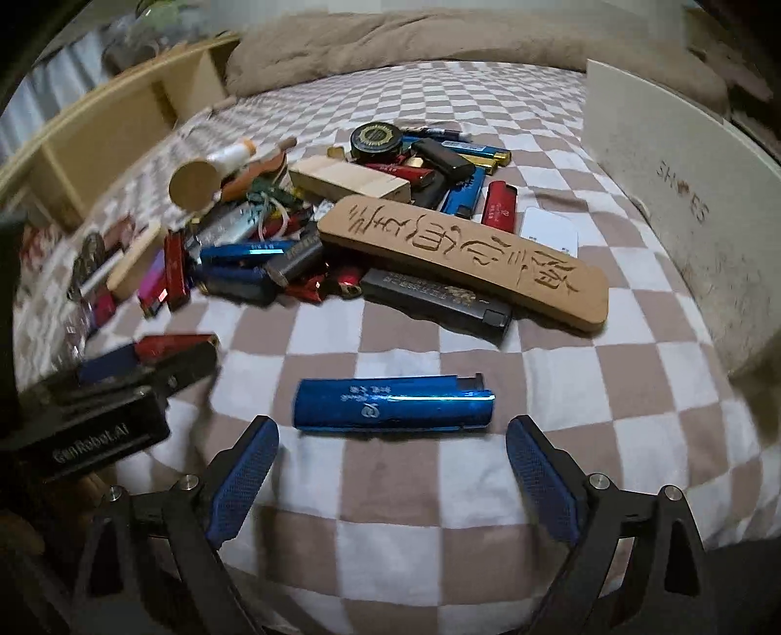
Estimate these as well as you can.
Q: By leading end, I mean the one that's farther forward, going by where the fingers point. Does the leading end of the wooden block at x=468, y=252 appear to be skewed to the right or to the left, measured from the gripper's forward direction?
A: left
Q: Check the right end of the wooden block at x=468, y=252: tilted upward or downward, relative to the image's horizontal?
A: down
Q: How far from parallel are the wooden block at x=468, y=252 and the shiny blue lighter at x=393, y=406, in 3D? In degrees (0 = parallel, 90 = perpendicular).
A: 26 degrees
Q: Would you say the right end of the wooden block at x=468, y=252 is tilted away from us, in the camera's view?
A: no
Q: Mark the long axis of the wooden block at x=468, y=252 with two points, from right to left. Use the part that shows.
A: x=609, y=309 and x=320, y=213
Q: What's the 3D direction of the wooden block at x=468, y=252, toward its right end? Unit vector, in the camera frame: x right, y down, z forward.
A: (0.88, 0.35, -0.33)
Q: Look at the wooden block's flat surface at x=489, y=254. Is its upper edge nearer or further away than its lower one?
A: further away
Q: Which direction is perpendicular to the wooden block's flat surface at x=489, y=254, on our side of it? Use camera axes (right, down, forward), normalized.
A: (-0.09, -0.56, -0.82)
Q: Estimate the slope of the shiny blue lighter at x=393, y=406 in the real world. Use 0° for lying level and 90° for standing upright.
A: 1 degree
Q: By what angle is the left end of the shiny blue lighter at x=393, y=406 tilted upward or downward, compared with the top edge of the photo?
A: 0 degrees
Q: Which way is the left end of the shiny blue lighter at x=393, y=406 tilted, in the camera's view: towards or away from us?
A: away
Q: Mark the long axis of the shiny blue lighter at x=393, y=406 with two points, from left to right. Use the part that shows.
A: x=293, y=404 and x=494, y=403
